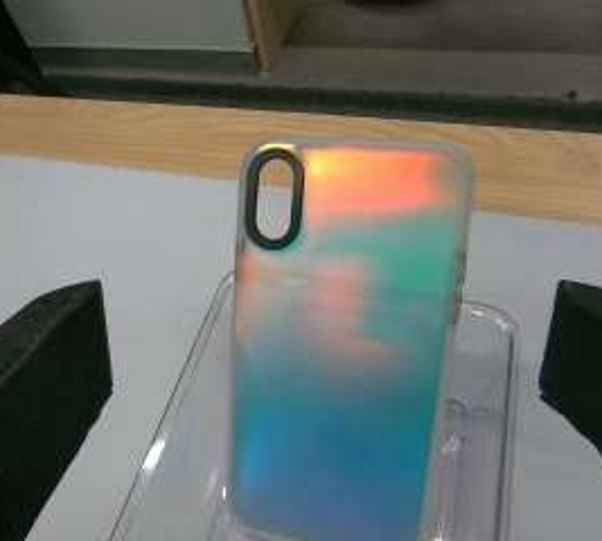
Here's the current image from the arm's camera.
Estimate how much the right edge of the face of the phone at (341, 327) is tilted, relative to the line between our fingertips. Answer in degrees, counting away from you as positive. -18
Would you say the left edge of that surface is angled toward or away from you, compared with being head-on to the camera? Away.
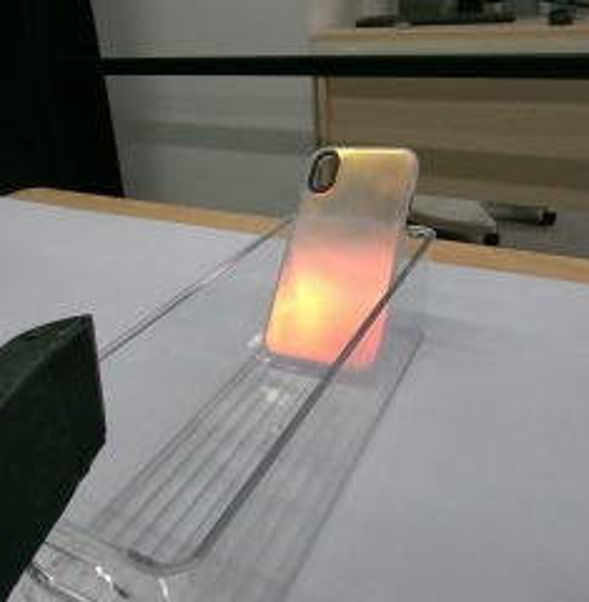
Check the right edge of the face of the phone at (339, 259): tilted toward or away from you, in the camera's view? Toward.
